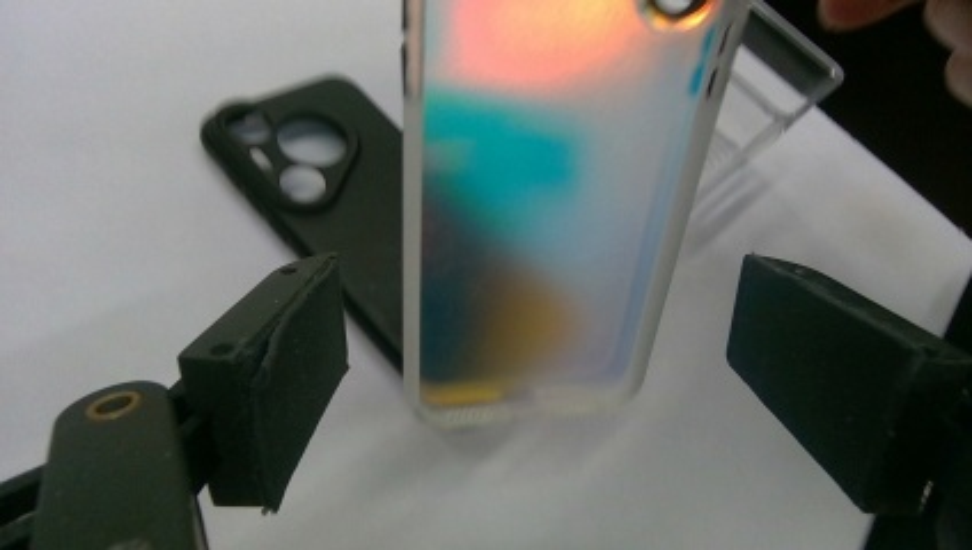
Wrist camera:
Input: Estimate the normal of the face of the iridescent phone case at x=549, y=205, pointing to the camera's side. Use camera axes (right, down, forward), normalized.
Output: x=0.19, y=0.47, z=-0.86
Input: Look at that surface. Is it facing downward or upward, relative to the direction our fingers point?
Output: downward
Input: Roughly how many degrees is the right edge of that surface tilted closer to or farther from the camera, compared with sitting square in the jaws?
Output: 11° farther from the camera
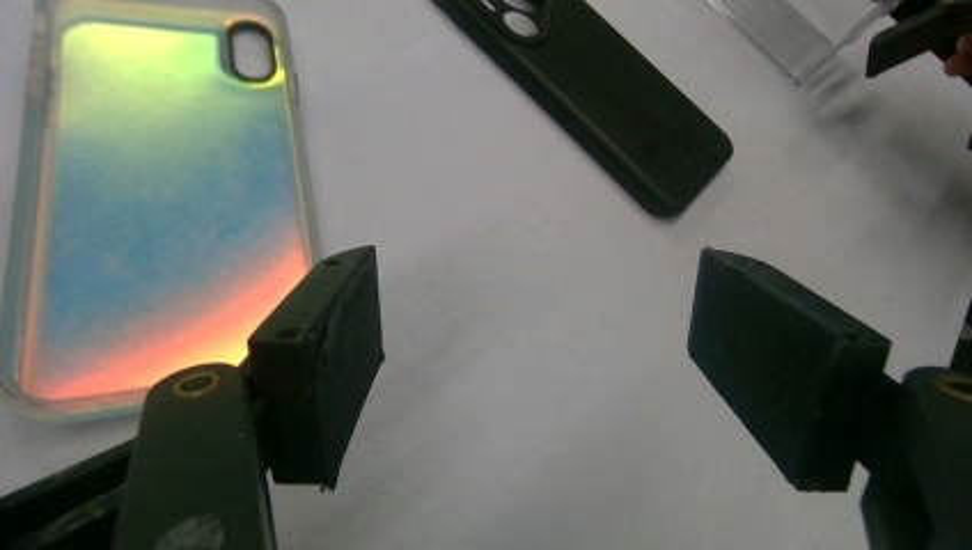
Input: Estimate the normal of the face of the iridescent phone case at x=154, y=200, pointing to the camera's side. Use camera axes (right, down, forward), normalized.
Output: x=0.34, y=-0.43, z=-0.84
